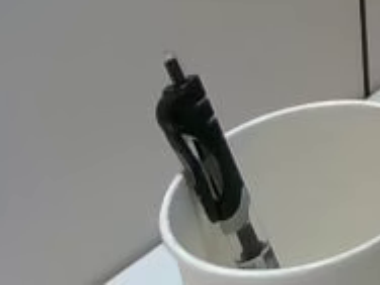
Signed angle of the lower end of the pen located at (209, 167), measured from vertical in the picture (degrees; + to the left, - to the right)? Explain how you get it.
Ends: lower (261, 279); upper (160, 59)
Result: -25
